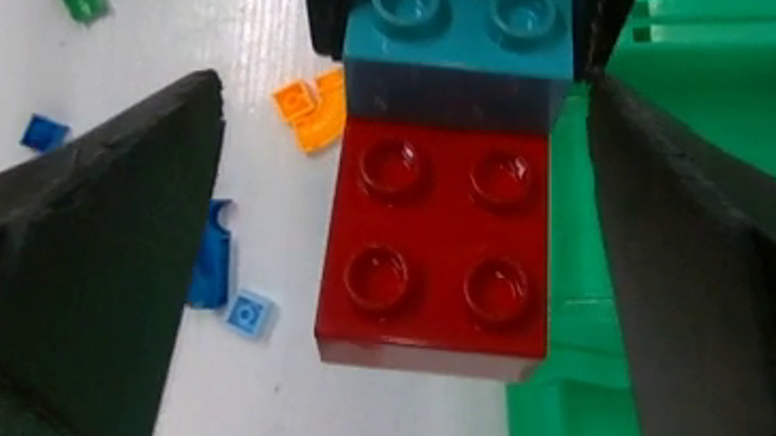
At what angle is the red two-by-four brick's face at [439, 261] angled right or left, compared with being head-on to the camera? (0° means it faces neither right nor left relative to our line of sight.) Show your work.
Normal (right, down, forward): [0.00, -0.26, -0.97]
Result: right by 3°
